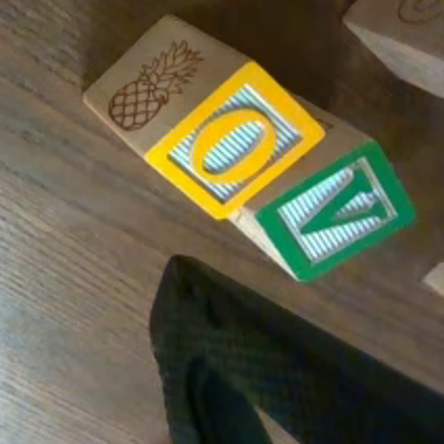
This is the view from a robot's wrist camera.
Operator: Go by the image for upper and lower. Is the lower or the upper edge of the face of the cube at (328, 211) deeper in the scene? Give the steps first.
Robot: Normal (right, down, forward): [0.50, 0.57, -0.65]
Result: the lower edge
